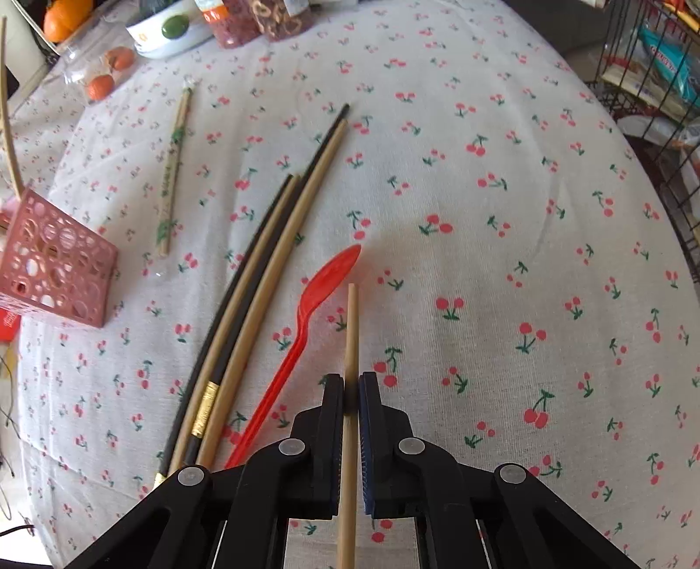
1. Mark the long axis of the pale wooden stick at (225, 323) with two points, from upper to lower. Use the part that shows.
(297, 176) and (171, 476)
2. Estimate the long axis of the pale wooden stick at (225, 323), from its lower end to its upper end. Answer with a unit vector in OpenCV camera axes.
(0.36, -0.90, 0.26)
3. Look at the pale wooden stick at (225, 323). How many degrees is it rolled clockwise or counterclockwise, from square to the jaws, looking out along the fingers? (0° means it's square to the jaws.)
Clockwise by 24°.
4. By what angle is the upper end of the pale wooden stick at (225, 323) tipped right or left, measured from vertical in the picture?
Right by 23°.
